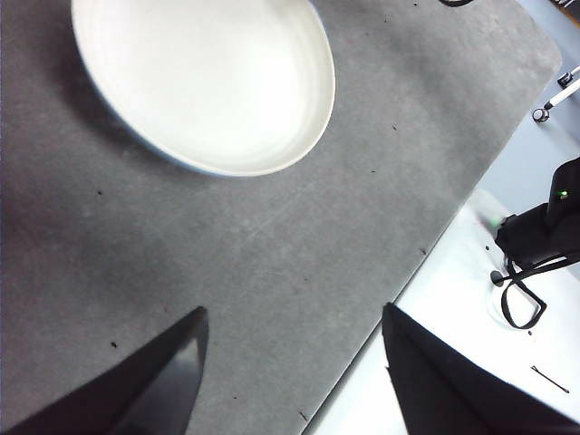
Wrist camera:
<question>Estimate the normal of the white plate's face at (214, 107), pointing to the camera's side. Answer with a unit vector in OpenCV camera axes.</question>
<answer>x=0.39, y=-0.09, z=-0.92</answer>
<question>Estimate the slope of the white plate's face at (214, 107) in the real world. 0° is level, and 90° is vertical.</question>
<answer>17°</answer>
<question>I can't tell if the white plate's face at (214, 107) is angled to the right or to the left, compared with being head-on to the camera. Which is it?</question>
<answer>right</answer>
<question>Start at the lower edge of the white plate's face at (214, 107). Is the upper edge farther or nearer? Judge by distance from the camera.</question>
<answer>farther</answer>
